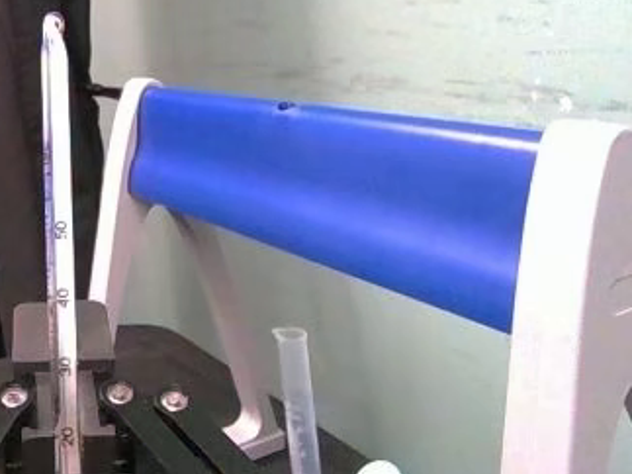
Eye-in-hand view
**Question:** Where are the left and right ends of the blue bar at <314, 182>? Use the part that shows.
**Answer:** <136, 125> and <529, 249>

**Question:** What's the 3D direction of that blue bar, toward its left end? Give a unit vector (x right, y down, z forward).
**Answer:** [-0.66, -0.26, 0.71]

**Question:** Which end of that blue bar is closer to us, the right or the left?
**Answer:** The right end

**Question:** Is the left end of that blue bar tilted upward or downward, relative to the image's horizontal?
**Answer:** Upward

